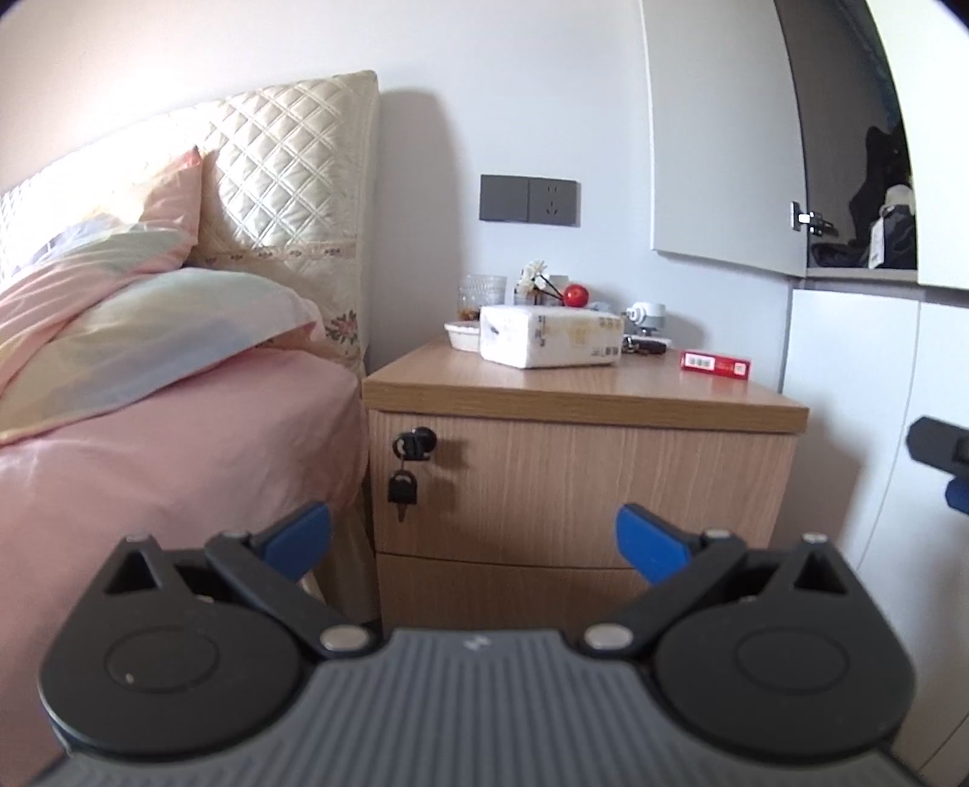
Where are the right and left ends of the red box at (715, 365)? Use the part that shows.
(749, 371) and (680, 359)
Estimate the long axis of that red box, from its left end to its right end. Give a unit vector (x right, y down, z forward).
x=0.82, y=0.17, z=-0.54
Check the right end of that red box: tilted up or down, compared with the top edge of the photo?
down
